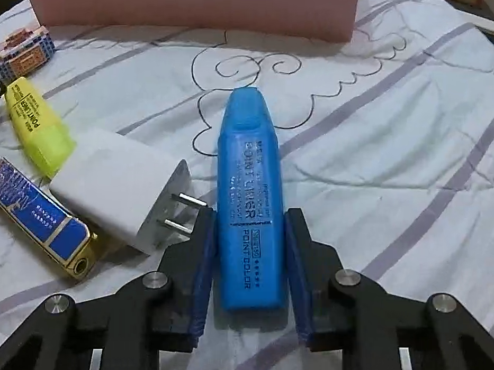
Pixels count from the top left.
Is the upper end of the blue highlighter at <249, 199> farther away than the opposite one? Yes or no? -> yes
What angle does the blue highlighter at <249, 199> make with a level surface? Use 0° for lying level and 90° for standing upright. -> 7°
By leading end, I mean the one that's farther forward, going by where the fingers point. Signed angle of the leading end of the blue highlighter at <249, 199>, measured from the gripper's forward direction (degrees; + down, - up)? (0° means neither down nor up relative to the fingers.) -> -42
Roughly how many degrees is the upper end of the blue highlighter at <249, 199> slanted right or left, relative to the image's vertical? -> 3° left
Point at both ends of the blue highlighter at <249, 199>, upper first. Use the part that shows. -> <244, 87> and <254, 309>
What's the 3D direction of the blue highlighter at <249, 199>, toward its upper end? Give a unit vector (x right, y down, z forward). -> x=-0.04, y=-0.91, z=0.42
